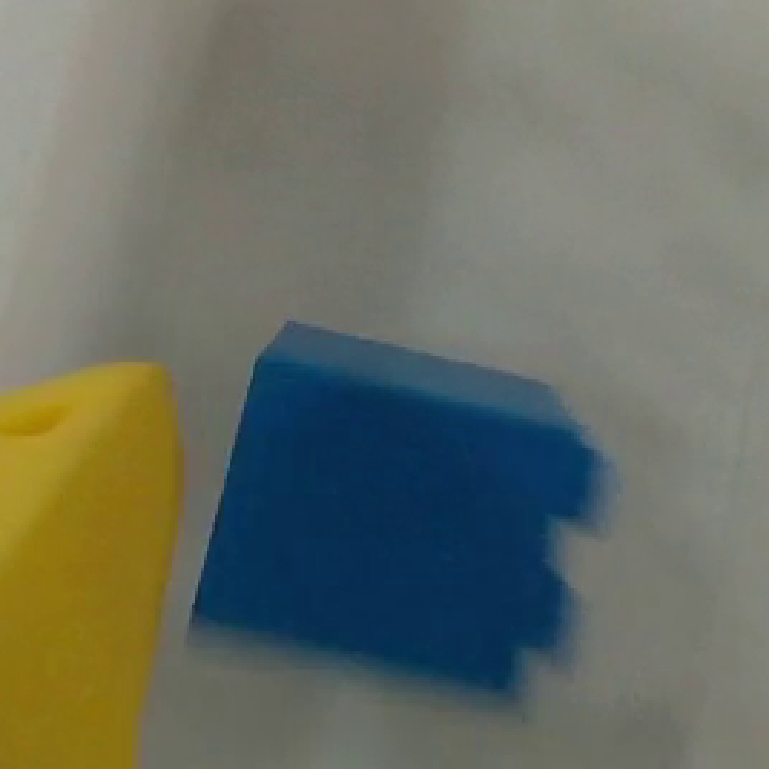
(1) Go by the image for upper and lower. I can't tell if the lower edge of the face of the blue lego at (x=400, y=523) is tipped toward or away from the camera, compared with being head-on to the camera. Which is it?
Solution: Away
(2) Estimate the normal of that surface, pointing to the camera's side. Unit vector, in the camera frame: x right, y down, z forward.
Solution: [0.00, 0.15, -0.99]
